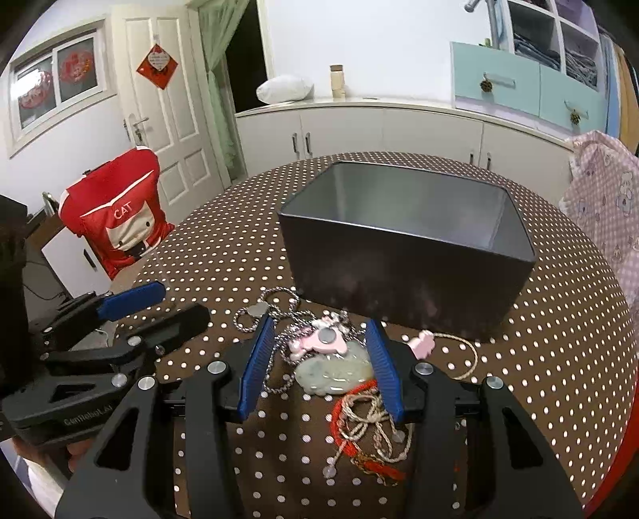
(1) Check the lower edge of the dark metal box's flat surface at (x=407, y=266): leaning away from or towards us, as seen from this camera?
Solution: Away
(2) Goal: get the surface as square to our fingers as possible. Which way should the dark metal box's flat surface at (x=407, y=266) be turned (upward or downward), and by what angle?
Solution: Turn it up by 28 degrees
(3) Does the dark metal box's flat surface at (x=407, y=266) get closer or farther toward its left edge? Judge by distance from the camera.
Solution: Farther
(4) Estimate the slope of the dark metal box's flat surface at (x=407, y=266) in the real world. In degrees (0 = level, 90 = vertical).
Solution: 89 degrees
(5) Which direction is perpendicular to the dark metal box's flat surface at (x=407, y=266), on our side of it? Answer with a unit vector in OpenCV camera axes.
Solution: x=-0.42, y=0.61, z=-0.67
